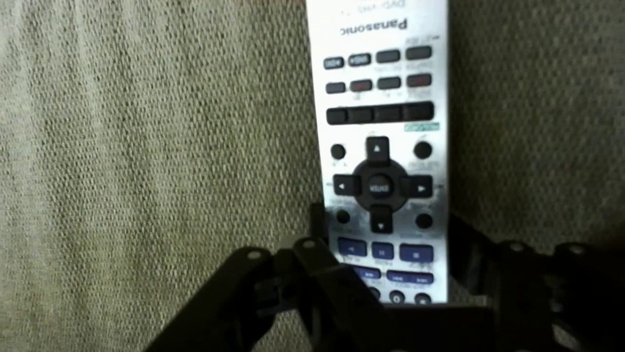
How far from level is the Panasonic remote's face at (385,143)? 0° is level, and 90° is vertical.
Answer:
7°.
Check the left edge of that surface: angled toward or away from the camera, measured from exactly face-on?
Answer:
Away.
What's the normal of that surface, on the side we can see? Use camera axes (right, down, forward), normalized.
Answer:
(-0.37, 0.21, -0.91)
